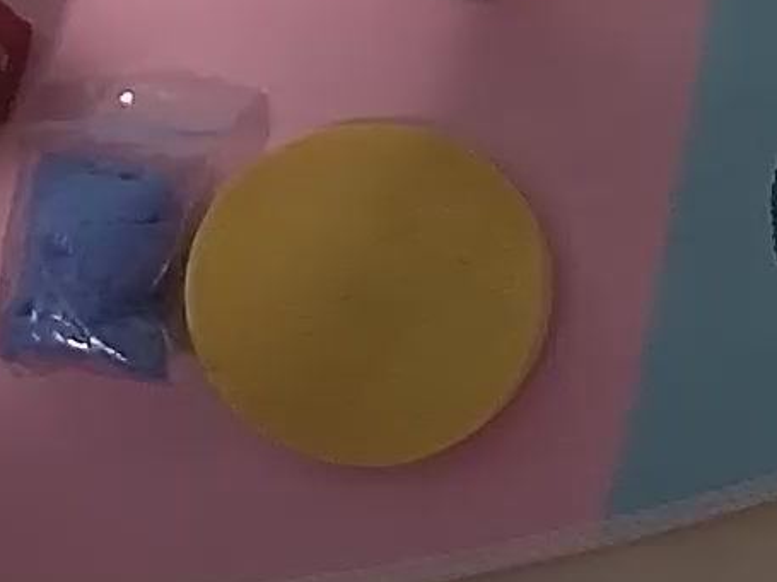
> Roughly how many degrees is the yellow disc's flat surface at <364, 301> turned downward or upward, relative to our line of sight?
up by 8 degrees
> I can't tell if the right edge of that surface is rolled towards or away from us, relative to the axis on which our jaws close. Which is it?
towards
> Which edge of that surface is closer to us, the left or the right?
right
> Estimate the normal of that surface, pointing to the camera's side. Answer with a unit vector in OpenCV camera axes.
(-0.13, -0.14, -0.98)
